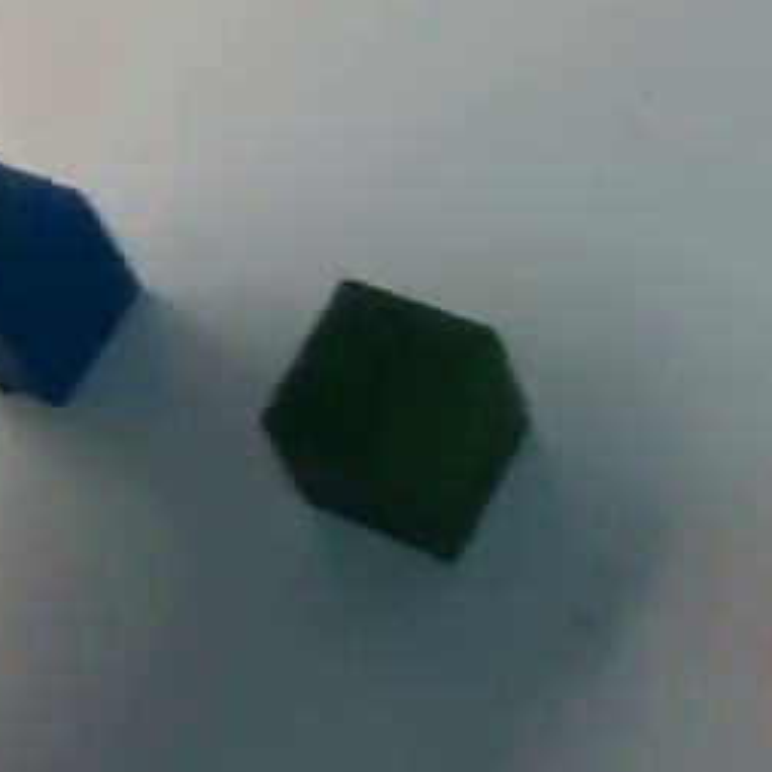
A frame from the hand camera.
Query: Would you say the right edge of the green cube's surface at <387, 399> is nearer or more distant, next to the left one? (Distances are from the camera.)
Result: Nearer
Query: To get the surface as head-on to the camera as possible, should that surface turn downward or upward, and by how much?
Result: Turn it 29 degrees down
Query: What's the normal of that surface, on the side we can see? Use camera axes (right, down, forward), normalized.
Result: [-0.18, -0.49, -0.85]
